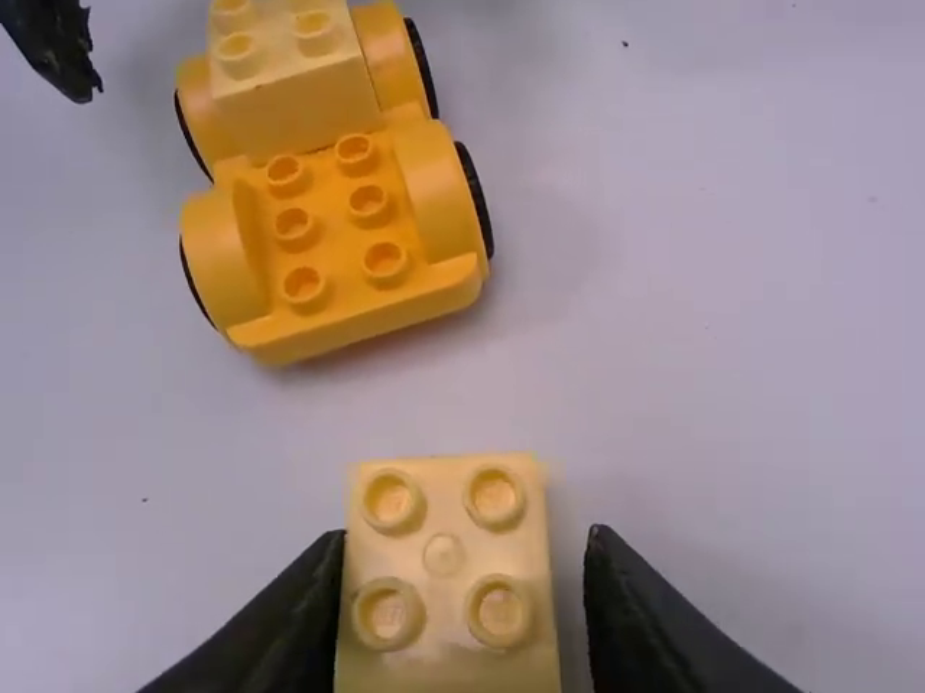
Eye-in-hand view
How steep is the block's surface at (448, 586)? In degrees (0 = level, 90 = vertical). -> 6 deg
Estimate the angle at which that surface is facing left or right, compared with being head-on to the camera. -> left by 3 deg
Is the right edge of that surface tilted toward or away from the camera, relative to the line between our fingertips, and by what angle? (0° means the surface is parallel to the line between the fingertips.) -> toward by 1 deg
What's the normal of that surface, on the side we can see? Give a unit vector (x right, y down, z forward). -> [-0.04, -0.47, -0.88]
